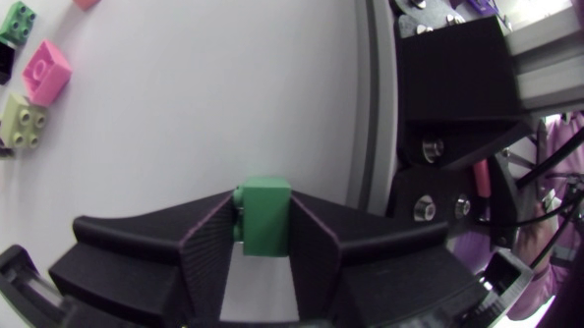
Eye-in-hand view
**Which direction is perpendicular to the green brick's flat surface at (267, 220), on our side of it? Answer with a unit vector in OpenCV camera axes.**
(0.14, 0.13, -0.98)

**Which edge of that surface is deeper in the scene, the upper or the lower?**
lower

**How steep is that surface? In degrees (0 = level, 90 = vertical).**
8 deg

